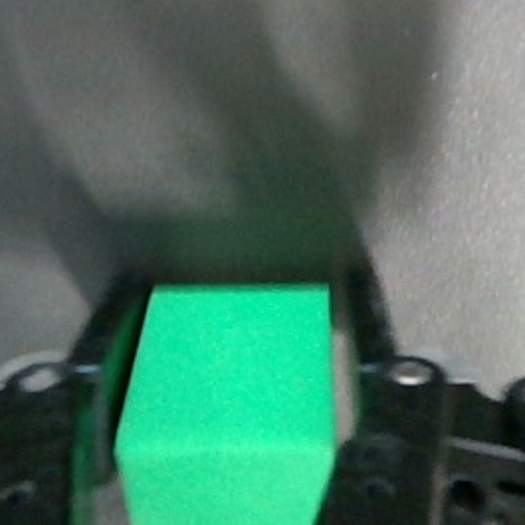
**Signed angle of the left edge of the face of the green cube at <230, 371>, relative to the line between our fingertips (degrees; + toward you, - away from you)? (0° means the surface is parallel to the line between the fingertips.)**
1

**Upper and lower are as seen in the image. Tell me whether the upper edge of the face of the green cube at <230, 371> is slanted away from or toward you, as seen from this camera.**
away

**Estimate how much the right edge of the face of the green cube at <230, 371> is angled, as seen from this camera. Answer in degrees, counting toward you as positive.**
4

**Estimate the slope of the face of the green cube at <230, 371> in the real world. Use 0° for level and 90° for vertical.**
89 deg

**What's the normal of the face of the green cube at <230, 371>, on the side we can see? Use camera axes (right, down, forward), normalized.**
(-0.02, -0.79, -0.61)

